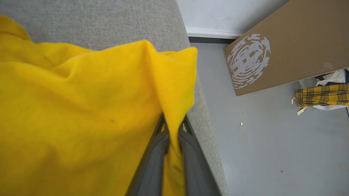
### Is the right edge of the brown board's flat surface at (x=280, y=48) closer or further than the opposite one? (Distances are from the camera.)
Closer.

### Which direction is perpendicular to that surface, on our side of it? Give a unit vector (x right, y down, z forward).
(-0.87, 0.15, -0.48)

